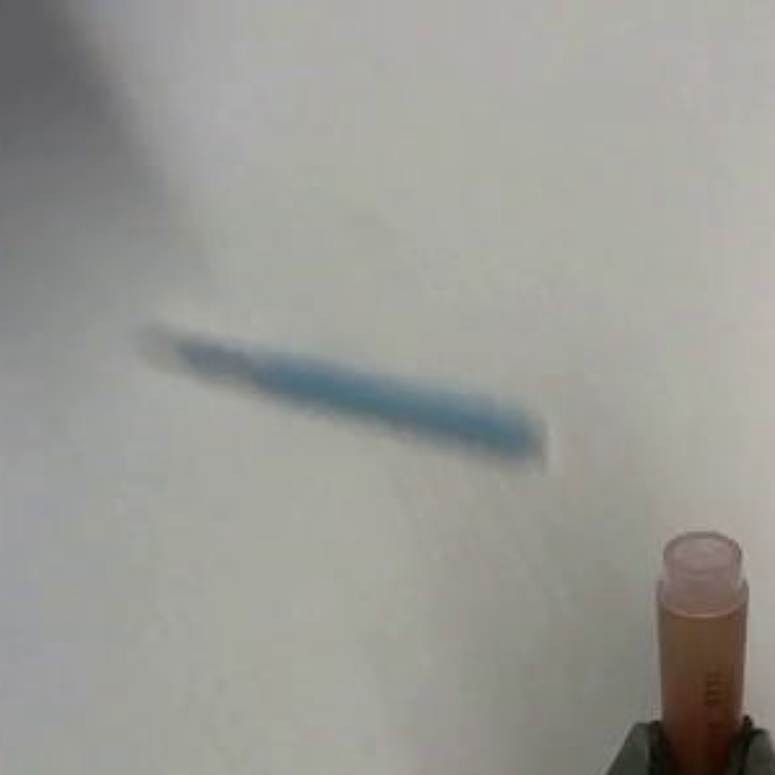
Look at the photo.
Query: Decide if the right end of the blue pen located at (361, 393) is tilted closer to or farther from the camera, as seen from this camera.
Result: Closer.
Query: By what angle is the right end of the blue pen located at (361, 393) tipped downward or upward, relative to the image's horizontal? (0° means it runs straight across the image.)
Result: 14° down.
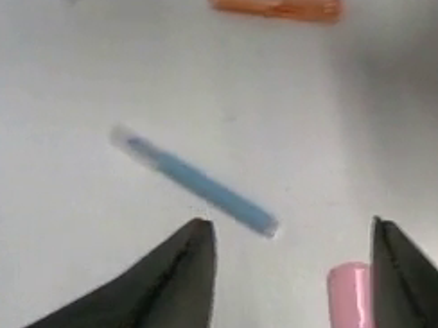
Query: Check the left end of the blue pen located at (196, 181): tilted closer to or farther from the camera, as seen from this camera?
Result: Farther.
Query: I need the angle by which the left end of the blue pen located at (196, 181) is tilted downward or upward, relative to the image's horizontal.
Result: 31° up.
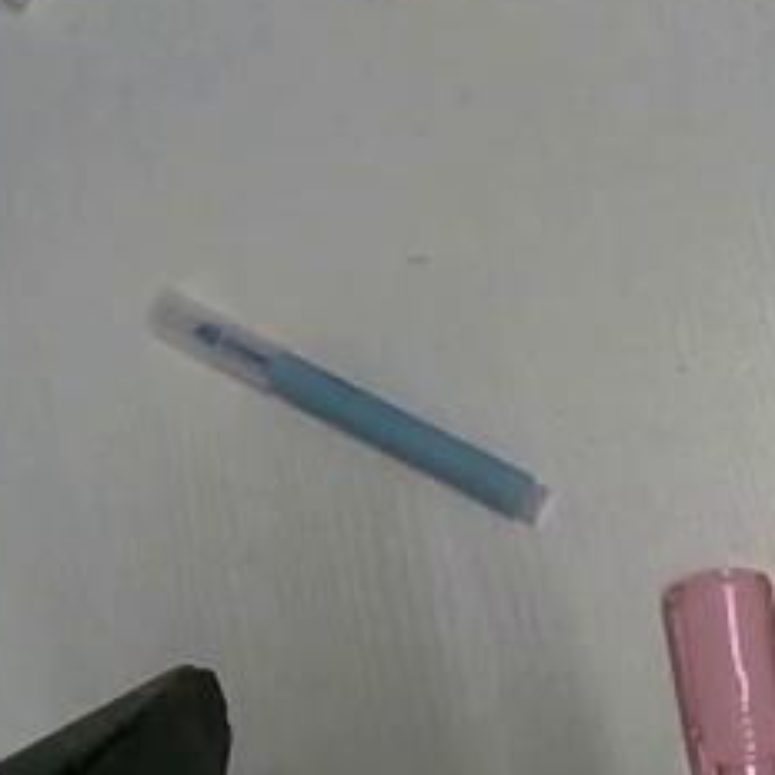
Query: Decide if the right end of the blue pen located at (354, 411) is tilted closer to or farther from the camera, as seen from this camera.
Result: Closer.
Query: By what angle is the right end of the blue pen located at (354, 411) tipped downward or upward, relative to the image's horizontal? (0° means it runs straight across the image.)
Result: 27° down.
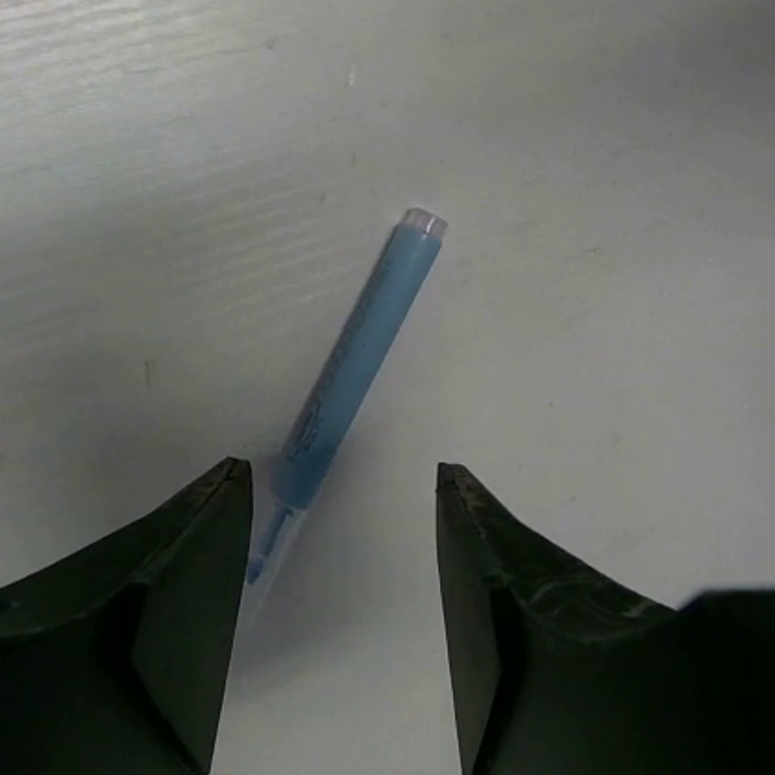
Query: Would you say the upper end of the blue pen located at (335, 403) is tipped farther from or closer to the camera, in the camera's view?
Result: Closer.
